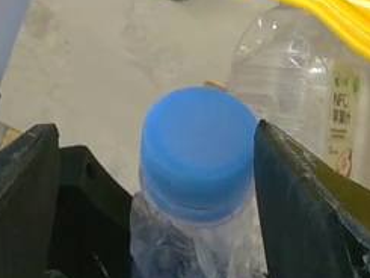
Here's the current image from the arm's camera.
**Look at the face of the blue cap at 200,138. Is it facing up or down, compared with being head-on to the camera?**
Up.

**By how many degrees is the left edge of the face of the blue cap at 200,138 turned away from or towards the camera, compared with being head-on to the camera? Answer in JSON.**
{"direction": "towards", "degrees": 4}

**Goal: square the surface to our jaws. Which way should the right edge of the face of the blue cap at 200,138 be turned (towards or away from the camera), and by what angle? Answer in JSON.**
{"turn": "none", "degrees": 0}

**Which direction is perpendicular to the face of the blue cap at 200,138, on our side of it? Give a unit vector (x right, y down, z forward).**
(0.04, -0.48, -0.88)

